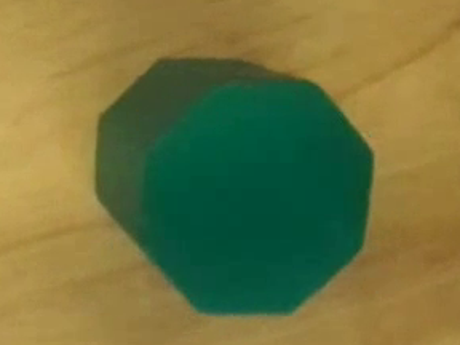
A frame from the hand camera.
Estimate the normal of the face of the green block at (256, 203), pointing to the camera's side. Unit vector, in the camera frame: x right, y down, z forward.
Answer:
x=0.23, y=0.25, z=-0.94
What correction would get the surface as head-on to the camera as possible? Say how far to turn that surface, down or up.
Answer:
turn it 16 deg up
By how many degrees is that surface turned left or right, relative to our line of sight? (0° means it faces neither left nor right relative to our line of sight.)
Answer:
15 deg right
